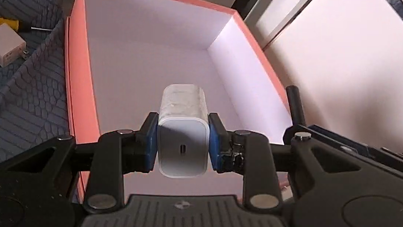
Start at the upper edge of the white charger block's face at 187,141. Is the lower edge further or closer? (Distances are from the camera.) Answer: further
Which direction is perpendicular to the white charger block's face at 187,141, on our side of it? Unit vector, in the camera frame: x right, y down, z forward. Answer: [0.04, 0.44, -0.90]
